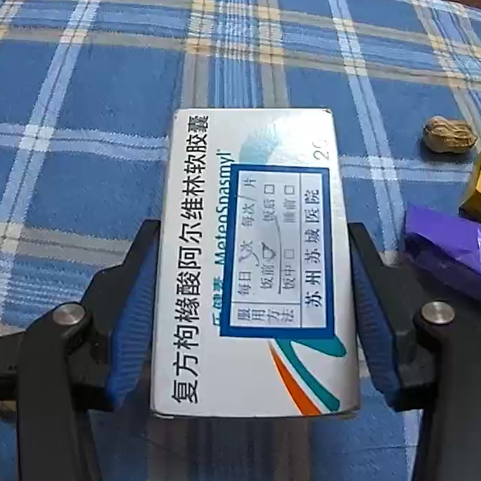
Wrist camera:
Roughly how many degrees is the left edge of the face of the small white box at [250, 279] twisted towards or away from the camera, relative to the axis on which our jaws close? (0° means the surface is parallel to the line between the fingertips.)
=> 2° towards the camera.
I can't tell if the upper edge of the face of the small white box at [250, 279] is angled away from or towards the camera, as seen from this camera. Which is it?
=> Away from the camera.
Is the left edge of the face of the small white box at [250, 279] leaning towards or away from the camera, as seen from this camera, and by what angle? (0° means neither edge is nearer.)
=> 2° towards the camera.
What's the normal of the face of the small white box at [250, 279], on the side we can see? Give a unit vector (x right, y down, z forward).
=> [0.02, -0.34, -0.94]
